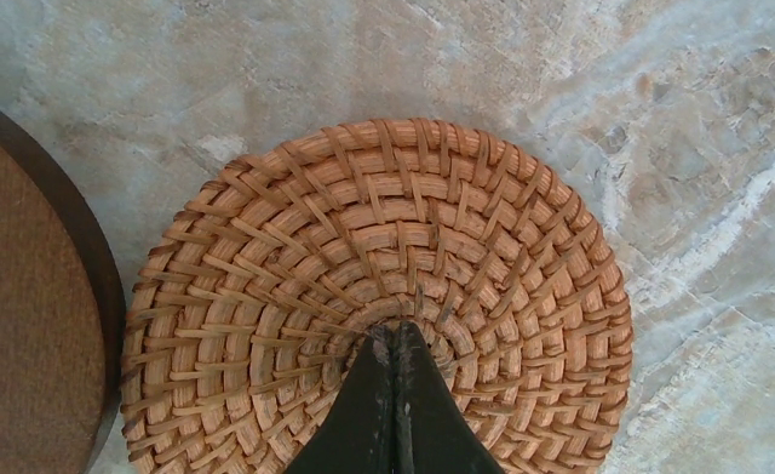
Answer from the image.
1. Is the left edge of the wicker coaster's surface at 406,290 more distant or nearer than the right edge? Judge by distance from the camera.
nearer
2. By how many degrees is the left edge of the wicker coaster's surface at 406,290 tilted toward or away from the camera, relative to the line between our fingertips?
toward by 11°
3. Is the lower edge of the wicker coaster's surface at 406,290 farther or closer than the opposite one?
farther
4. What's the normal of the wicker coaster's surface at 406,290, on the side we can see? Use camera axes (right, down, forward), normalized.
[0.18, 0.23, -0.96]
